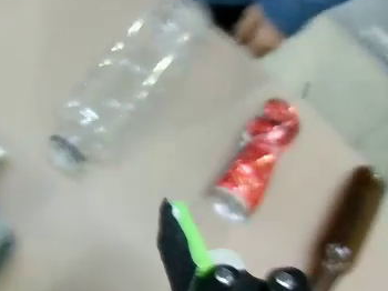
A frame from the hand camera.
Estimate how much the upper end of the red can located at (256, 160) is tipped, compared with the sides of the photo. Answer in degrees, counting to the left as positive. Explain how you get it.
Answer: Ends: upper (285, 101); lower (225, 216)
Result: -27
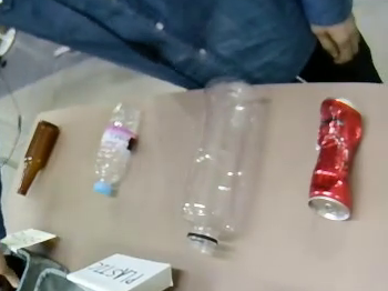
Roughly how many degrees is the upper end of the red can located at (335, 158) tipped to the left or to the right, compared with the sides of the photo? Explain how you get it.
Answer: Ends: upper (341, 98); lower (325, 218)
Result: right by 8 degrees
